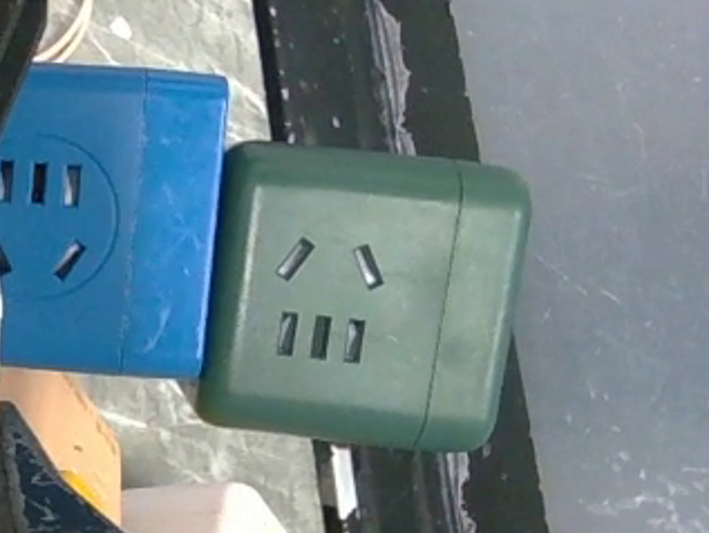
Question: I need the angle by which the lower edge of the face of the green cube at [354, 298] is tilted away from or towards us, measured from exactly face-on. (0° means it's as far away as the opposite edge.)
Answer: Away from us by 3°.

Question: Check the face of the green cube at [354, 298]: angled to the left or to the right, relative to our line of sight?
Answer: To the right.

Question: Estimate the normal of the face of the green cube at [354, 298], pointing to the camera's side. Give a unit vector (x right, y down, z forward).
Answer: (0.28, 0.02, -0.96)

